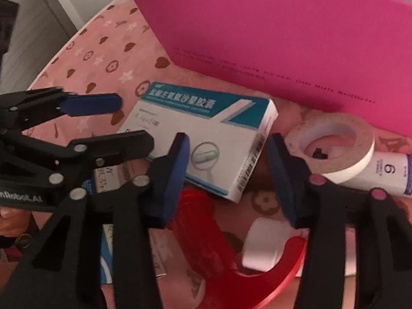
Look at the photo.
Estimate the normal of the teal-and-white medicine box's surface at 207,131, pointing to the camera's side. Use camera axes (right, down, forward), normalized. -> (-0.43, -0.38, -0.82)
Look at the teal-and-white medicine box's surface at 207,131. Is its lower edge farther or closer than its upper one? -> closer
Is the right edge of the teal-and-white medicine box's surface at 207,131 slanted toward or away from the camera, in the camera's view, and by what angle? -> toward by 29°
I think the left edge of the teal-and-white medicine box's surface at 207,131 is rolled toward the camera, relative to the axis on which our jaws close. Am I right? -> no
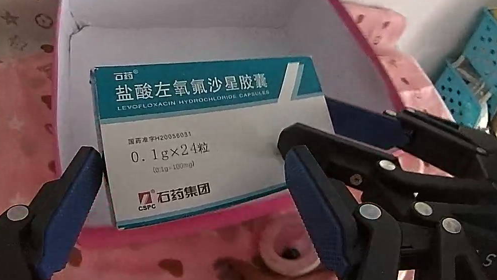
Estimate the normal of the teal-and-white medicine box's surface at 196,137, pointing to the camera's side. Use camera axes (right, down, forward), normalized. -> (0.47, -0.18, -0.86)
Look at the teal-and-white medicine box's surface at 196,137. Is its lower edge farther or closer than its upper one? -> closer
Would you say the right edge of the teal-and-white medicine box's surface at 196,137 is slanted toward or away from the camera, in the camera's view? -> away
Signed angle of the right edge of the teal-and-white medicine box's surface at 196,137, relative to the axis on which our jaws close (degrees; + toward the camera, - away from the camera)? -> -18
